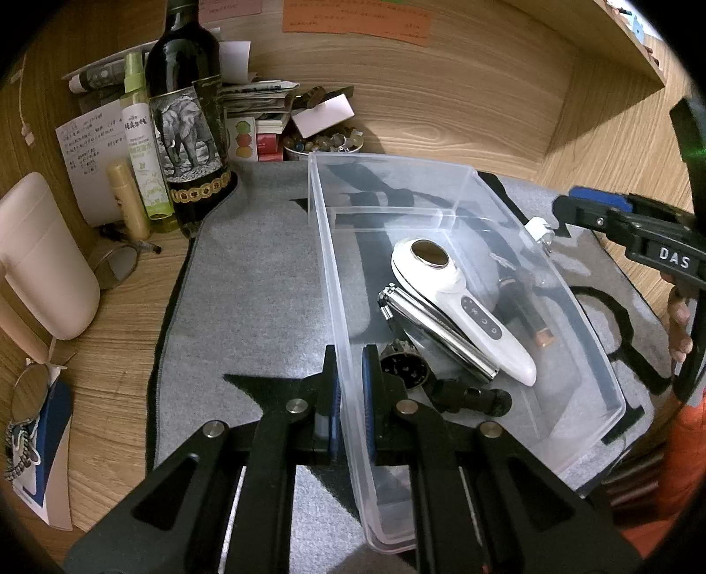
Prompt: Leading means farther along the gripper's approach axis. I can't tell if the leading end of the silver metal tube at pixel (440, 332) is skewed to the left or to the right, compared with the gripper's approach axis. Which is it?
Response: Left.

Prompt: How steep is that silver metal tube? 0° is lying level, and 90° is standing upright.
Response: 2°.

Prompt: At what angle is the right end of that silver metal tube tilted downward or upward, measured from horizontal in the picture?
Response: Down by 38°.

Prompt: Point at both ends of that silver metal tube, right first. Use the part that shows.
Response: (495, 375) and (383, 288)

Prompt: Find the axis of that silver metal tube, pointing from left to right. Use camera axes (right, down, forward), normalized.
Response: x=0.74, y=0.58, z=-0.35

